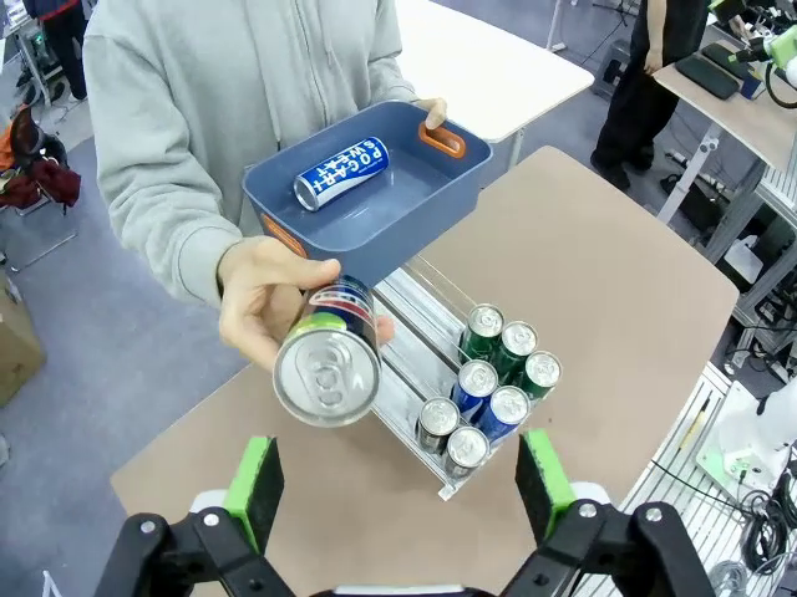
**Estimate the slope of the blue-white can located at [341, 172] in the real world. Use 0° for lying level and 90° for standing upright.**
4°.

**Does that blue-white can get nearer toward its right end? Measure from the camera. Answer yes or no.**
No.

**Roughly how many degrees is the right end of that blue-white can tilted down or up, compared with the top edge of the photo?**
28° up.

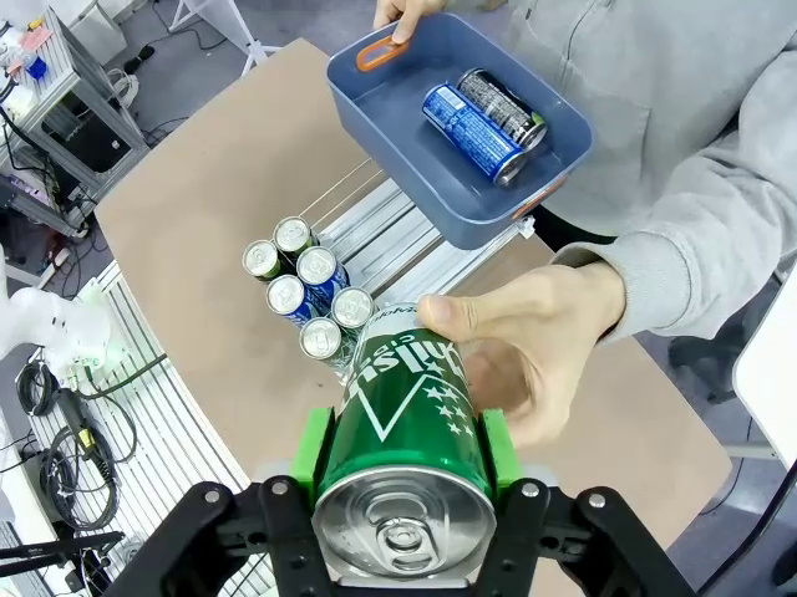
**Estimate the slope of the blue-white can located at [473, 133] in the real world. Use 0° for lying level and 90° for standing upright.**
1°.

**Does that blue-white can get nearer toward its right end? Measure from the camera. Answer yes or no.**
Yes.

